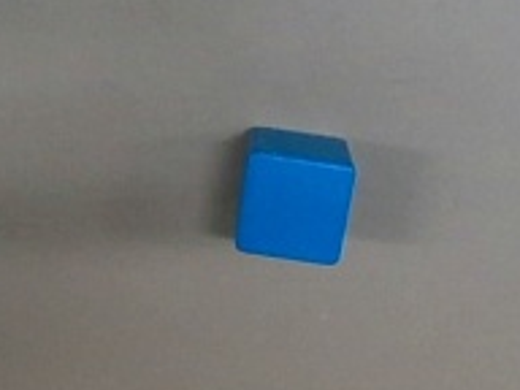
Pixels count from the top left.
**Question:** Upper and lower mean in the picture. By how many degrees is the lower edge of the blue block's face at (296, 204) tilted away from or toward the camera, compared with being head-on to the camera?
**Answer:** Away from the camera by 14°.

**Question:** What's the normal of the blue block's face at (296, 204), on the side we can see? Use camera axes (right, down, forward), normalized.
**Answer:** x=-0.06, y=0.23, z=-0.97

